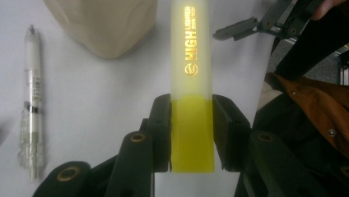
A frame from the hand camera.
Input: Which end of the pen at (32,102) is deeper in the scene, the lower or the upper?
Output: Upper
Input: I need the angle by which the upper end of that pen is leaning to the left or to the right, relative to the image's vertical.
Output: 1° right
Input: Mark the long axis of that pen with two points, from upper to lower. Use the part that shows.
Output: (33,25) and (31,180)
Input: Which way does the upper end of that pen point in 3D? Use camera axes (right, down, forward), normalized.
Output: x=-0.24, y=-0.92, z=0.31
